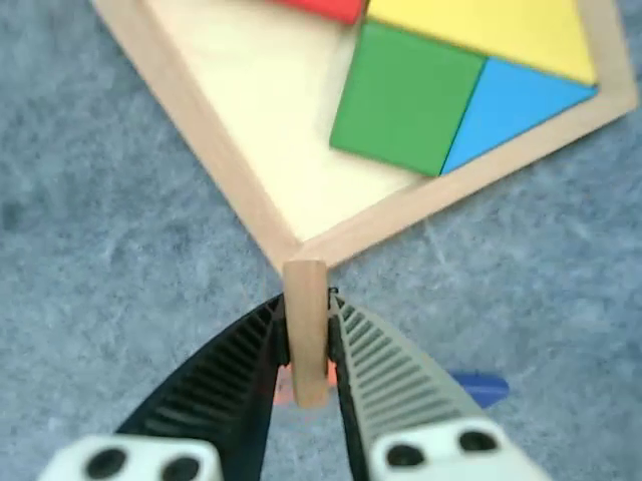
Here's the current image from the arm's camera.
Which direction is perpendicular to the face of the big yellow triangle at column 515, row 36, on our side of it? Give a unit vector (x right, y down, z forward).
(0.00, 0.40, -0.92)

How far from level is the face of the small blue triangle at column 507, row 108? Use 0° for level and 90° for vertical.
1 deg.

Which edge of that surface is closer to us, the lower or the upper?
The upper edge.

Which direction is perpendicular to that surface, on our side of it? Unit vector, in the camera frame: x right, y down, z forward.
(-0.02, 0.42, -0.91)

